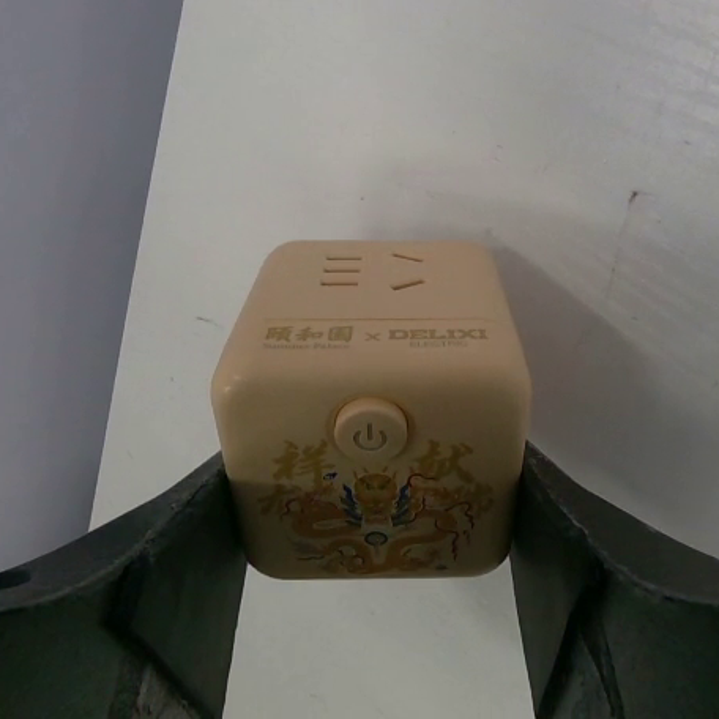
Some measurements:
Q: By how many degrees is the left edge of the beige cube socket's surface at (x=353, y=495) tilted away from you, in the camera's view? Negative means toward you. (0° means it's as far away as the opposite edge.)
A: 5
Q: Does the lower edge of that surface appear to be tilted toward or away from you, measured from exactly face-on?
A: Away.
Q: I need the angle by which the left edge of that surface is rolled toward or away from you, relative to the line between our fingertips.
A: 0 deg.
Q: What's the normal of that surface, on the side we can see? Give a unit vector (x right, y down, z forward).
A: [-0.07, 0.47, -0.88]
